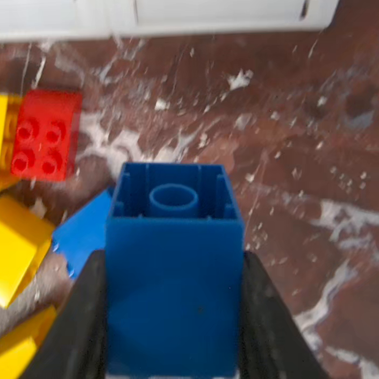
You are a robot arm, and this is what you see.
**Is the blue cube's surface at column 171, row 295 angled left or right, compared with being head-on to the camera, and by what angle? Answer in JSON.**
{"direction": "right", "degrees": 1}

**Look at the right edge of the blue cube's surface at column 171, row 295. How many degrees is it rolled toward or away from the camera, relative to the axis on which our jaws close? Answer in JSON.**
{"direction": "none", "degrees": 0}

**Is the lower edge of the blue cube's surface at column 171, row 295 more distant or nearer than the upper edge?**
more distant

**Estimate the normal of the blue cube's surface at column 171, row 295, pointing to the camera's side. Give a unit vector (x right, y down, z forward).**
x=0.07, y=0.36, z=-0.93

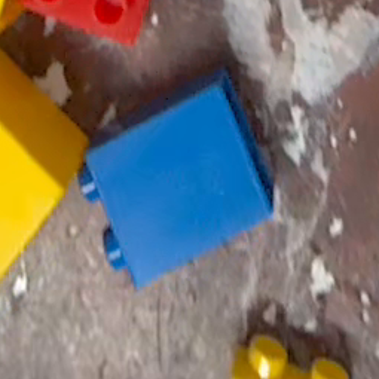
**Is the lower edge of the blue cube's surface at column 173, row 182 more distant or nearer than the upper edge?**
more distant

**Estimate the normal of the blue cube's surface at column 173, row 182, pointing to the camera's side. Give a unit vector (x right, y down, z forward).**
x=-0.10, y=0.33, z=-0.94

